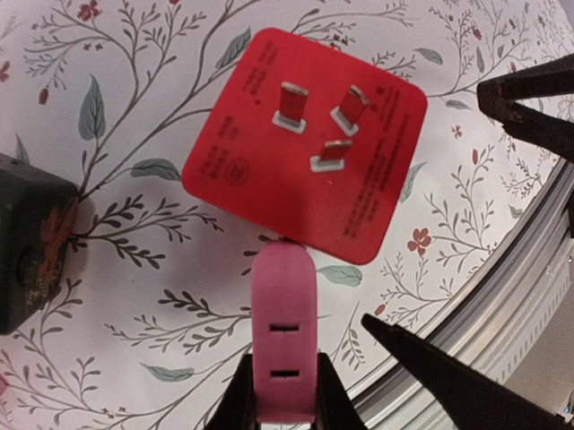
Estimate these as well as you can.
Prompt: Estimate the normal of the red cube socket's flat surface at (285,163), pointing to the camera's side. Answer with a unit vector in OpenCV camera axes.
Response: (0.06, -0.02, -1.00)

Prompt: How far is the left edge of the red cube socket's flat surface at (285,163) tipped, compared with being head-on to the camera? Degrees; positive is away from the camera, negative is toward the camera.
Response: -3

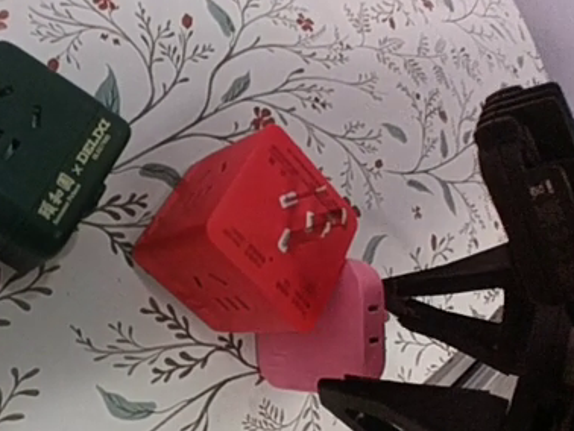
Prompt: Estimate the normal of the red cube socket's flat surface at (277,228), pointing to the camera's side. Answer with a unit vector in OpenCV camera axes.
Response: (0.67, -0.19, -0.72)

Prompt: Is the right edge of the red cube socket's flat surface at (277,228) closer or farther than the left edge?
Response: farther

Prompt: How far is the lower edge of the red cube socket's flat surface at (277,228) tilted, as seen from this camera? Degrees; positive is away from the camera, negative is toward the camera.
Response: -13

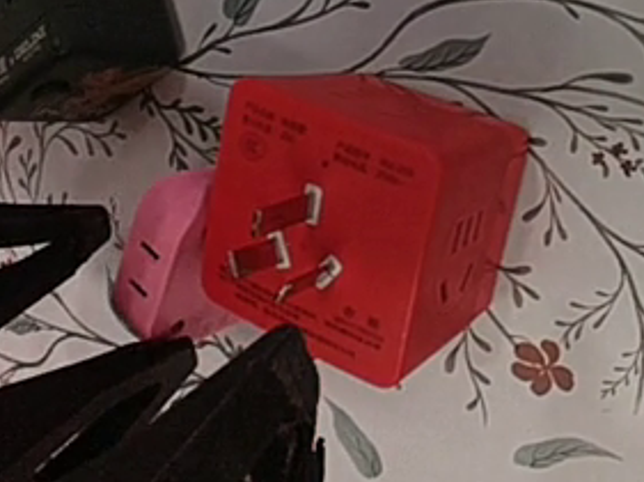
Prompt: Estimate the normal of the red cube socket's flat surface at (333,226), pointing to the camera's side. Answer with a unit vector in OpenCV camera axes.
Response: (-0.54, 0.21, -0.82)

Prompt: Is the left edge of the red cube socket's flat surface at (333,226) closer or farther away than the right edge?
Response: farther away

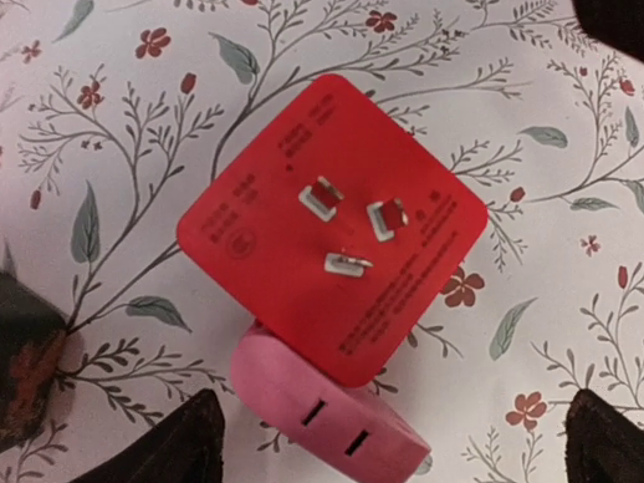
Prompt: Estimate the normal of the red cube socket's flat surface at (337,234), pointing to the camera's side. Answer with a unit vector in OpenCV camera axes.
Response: (0.10, -0.08, -0.99)

